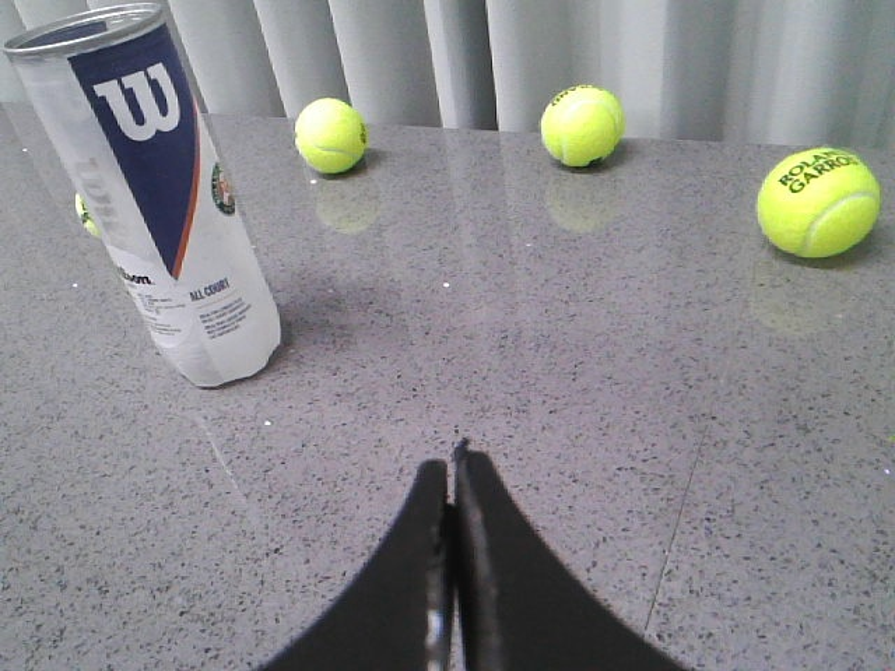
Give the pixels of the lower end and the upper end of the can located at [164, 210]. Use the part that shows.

[242, 377] and [74, 15]

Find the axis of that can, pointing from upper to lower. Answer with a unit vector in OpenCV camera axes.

x=0.13, y=0.74, z=0.66

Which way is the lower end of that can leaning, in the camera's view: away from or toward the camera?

away

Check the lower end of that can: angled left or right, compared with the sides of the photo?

right

